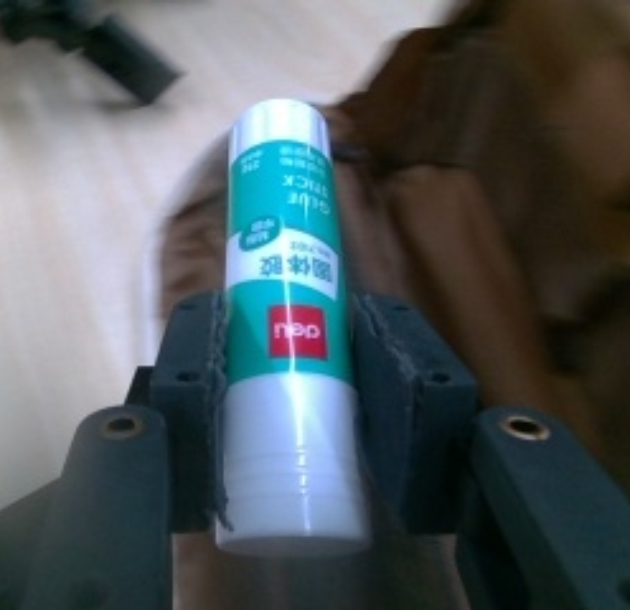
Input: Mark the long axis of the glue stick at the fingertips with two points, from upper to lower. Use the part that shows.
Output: column 284, row 99 and column 285, row 555
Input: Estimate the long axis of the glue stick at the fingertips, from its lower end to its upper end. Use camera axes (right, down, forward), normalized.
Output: [-0.03, -0.85, 0.53]
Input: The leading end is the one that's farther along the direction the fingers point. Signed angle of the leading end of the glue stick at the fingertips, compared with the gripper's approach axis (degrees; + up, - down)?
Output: 41
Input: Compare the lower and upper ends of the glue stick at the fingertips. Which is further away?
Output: upper
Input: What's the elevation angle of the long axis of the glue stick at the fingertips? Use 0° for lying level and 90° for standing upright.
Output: 1°
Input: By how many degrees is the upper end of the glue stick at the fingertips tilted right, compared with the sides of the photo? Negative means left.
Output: 0
